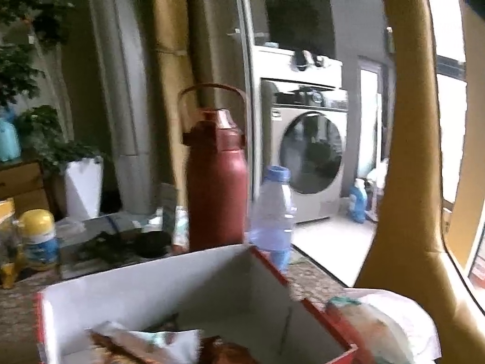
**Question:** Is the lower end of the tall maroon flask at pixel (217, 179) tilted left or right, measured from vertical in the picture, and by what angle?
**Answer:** 3° right.

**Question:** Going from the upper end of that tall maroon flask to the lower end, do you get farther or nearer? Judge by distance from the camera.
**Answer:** Farther.

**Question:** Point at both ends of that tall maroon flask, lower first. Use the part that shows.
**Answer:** (220, 251) and (211, 108)

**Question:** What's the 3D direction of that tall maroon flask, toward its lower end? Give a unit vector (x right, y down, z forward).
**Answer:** [0.01, 0.97, 0.23]

